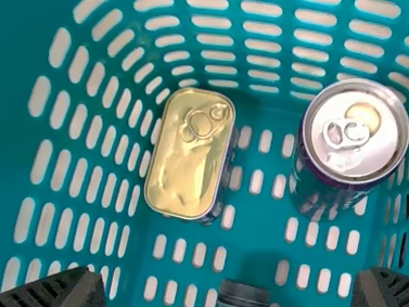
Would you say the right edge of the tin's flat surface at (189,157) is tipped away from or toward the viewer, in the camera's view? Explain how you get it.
Normal (right, down, forward): [-0.17, -0.27, -0.95]
Result: Toward the viewer

